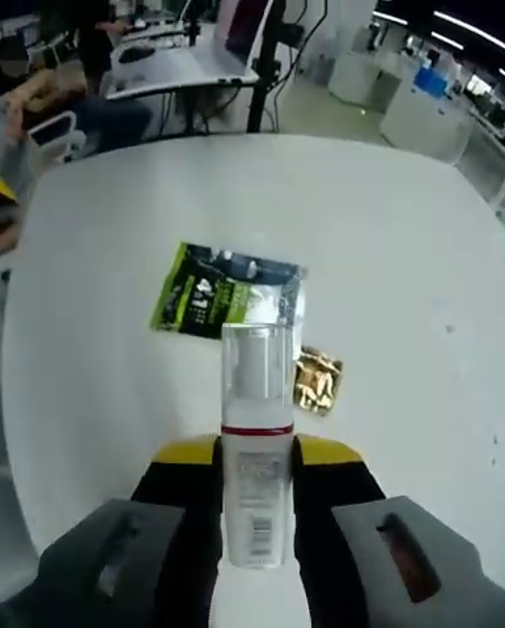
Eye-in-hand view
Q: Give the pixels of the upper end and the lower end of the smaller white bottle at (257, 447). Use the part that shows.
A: (256, 323) and (258, 568)
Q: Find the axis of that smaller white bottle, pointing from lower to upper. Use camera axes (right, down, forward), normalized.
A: (-0.01, -1.00, 0.07)
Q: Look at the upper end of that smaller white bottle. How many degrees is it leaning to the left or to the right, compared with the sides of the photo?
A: Left by 1 degree.
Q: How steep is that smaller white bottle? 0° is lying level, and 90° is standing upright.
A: 22 degrees.
